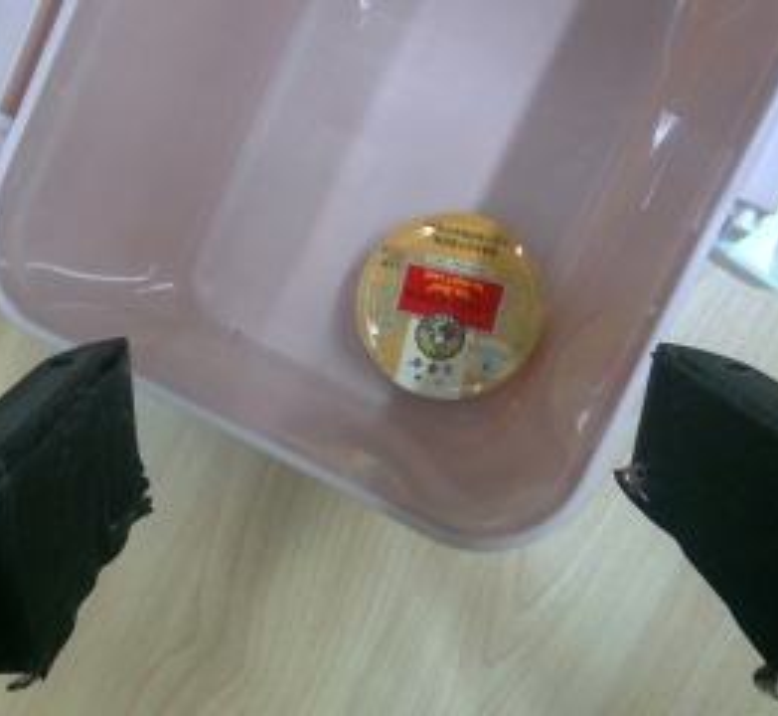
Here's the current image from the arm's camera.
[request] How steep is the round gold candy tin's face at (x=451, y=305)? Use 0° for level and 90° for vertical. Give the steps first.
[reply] Normal (right, down, forward): [-0.07, 0.02, -1.00]
Up: [-0.06, 0.05, -1.00]
Result: 2°
